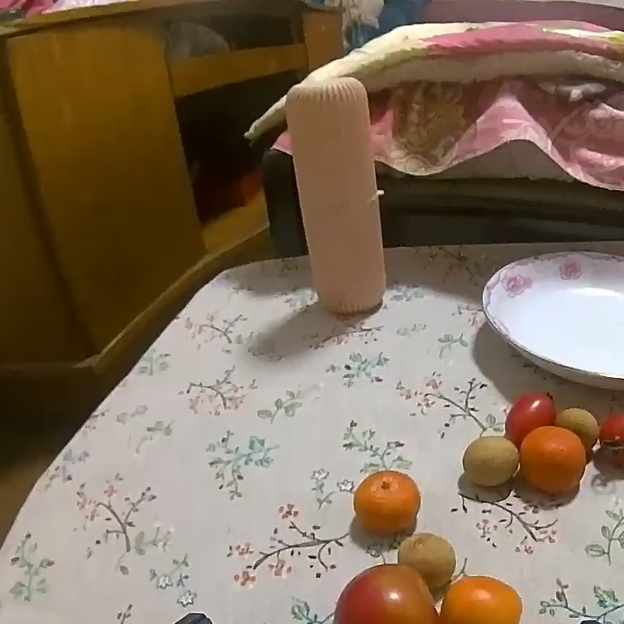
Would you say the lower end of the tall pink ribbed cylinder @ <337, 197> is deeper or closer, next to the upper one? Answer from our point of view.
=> Deeper.
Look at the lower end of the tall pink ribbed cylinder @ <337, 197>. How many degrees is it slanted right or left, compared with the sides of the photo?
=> Right by 7 degrees.
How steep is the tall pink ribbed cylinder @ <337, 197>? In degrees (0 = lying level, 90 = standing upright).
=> 89 degrees.
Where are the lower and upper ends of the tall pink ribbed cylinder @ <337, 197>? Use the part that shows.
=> <352, 316> and <323, 80>
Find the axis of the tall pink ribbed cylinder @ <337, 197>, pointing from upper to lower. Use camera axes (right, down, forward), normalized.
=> x=0.16, y=0.86, z=0.49
